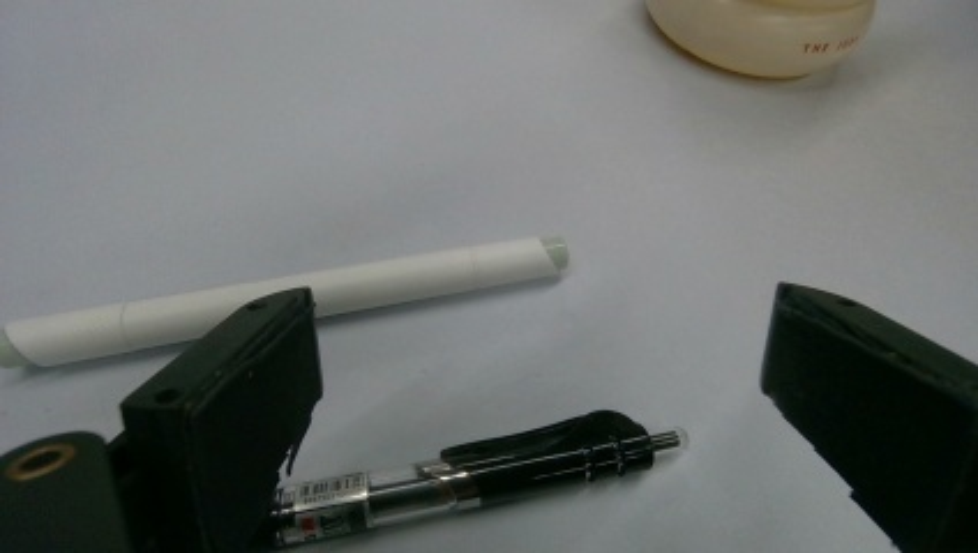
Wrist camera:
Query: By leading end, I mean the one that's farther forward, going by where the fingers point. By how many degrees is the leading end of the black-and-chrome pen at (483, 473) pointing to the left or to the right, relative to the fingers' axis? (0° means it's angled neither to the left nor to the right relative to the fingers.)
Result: 75 degrees right.
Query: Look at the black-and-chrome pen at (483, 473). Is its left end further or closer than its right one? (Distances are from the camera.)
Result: Closer.
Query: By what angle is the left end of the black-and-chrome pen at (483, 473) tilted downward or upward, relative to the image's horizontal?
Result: 14 degrees down.
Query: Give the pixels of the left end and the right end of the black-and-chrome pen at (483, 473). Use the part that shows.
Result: (270, 525) and (682, 424)
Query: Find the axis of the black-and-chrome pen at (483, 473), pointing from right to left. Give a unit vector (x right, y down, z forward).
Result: (-0.96, 0.15, -0.22)
